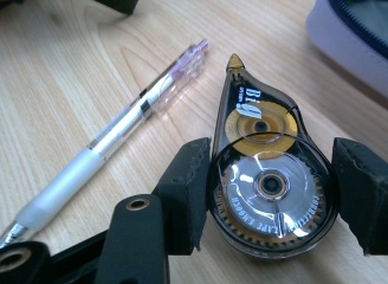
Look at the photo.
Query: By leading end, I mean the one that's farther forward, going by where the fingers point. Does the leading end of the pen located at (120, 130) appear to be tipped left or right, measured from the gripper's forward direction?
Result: Right
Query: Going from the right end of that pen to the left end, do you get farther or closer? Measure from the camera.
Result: Closer
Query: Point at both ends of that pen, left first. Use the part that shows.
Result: (1, 248) and (208, 42)
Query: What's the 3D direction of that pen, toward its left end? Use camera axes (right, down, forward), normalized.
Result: [-0.59, 0.74, -0.31]
